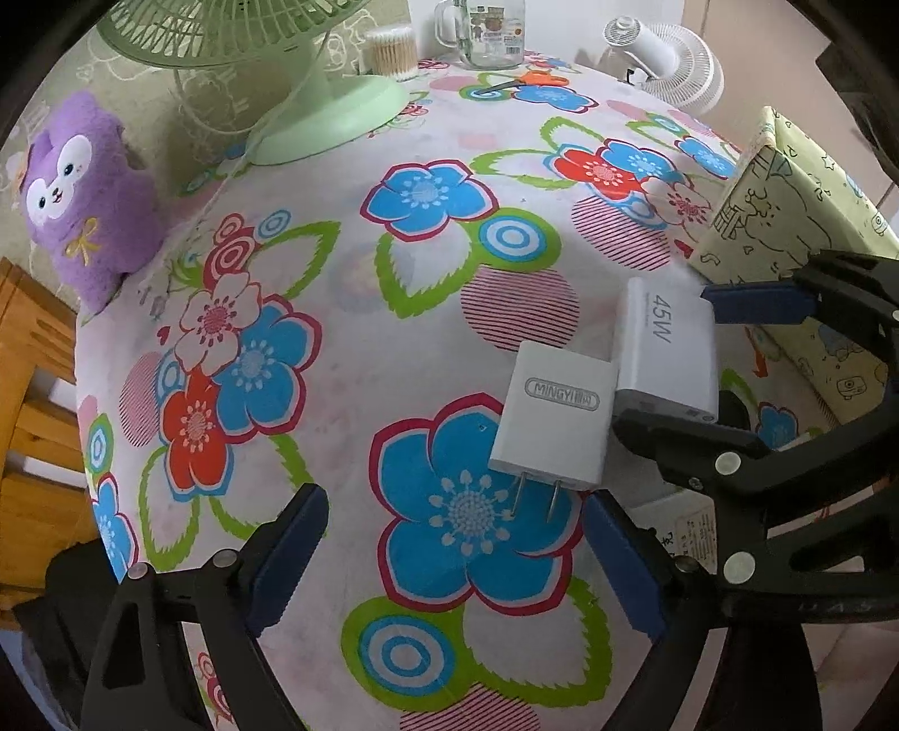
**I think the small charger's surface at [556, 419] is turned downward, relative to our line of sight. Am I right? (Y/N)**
N

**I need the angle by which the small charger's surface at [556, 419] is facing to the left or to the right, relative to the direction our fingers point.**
Left by 5°.

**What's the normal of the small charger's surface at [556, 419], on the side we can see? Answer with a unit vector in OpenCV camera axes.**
x=-0.06, y=-0.40, z=-0.91

